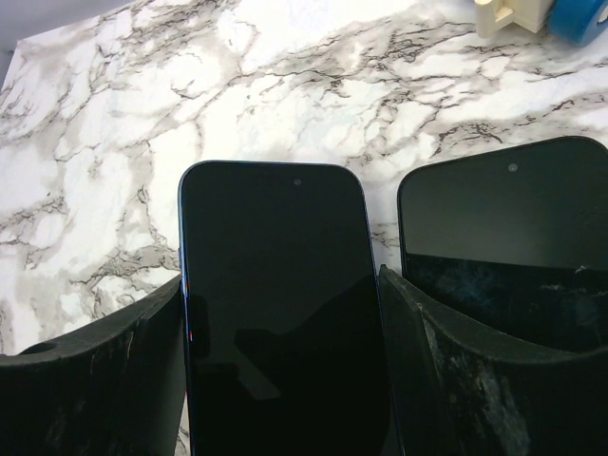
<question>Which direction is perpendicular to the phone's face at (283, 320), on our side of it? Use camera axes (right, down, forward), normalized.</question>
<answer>x=0.28, y=-0.26, z=-0.93</answer>
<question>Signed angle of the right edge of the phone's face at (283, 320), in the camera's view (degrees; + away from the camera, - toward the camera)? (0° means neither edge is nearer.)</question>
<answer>13</answer>
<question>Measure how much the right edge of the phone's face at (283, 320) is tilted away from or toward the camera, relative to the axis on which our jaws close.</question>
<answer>17° away from the camera</answer>
